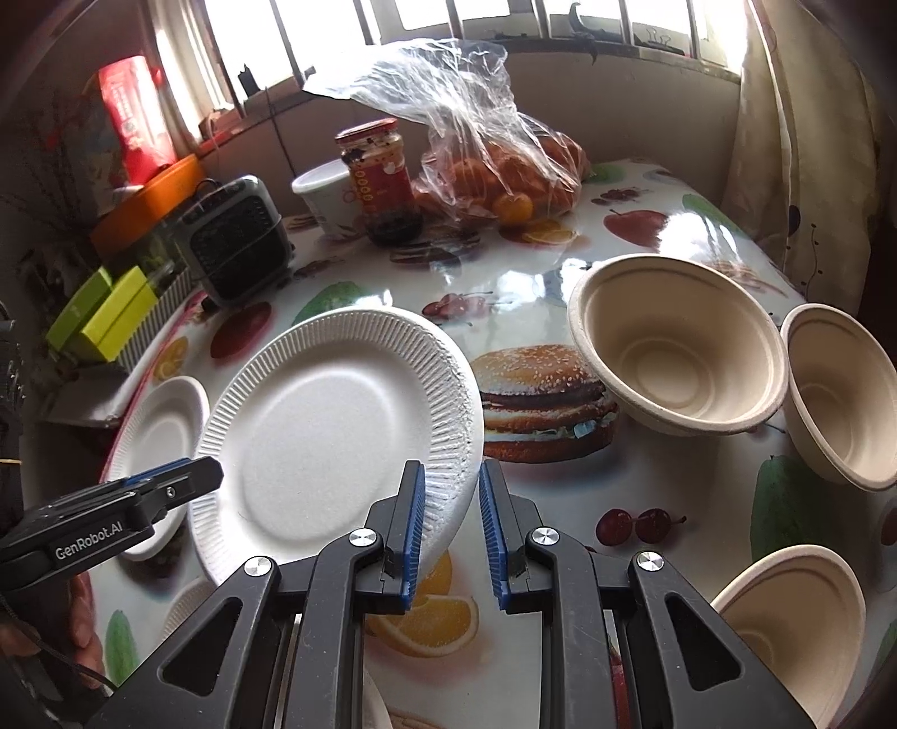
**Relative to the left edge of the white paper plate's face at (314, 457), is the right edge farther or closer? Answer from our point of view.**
closer

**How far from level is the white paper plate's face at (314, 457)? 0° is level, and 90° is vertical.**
5°

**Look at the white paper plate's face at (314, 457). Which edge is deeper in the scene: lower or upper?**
the upper edge

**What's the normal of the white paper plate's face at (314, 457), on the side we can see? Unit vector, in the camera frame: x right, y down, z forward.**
x=-0.25, y=-0.58, z=-0.77

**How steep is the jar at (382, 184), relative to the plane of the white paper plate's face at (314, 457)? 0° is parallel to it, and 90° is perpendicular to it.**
83°

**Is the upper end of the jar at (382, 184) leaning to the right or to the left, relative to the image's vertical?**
to the left

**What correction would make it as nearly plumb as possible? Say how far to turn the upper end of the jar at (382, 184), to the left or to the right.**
turn it 2° to the left

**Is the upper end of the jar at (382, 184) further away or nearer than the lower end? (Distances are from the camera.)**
nearer

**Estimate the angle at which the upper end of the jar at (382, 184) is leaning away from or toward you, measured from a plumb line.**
0°

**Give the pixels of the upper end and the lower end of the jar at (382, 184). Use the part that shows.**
(366, 123) and (399, 245)

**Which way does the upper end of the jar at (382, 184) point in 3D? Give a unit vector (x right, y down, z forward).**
x=-0.15, y=-0.66, z=-0.74

